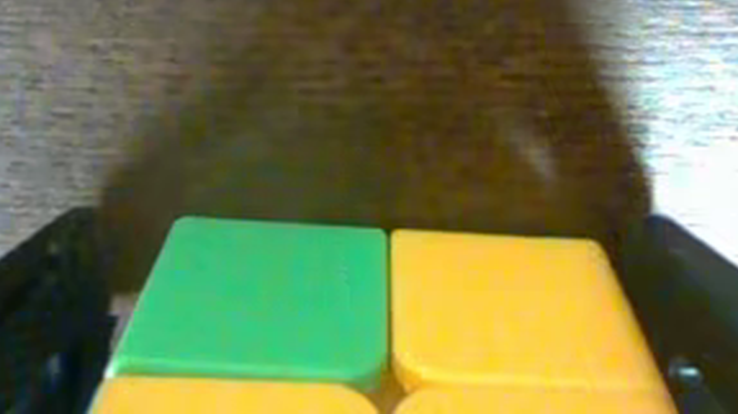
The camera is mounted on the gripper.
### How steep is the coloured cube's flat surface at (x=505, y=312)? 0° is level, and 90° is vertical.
87 degrees

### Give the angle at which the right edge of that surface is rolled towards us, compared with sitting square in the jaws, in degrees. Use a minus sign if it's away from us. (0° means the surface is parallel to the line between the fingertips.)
-5

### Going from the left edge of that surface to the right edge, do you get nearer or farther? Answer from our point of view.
farther

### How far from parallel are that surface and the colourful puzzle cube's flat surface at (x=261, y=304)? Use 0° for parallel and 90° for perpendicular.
2 degrees

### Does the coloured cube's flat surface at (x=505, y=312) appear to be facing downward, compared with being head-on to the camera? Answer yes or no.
no

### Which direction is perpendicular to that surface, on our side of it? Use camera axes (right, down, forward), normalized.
x=0.09, y=-0.88, z=-0.46

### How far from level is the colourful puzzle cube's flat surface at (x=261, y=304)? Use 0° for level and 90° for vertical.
87 degrees

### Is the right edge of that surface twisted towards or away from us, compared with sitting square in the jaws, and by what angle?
3 degrees away from us

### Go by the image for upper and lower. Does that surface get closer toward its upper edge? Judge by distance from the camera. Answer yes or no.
no

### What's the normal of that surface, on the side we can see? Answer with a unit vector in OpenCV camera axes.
x=0.05, y=-0.88, z=-0.47

